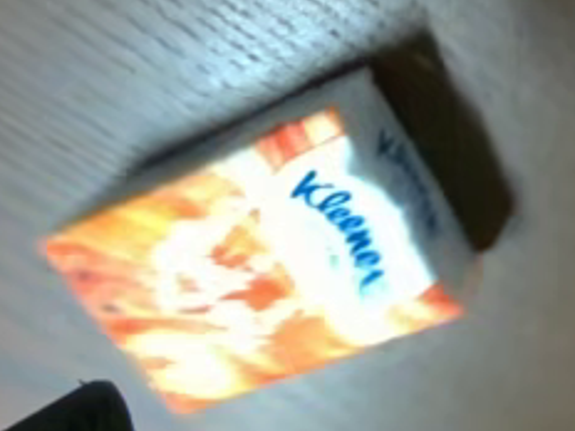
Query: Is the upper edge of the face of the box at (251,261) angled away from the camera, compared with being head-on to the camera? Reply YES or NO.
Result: NO
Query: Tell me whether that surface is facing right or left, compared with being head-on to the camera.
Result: left
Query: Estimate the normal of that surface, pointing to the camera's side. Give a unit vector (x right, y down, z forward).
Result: (-0.32, 0.47, -0.82)
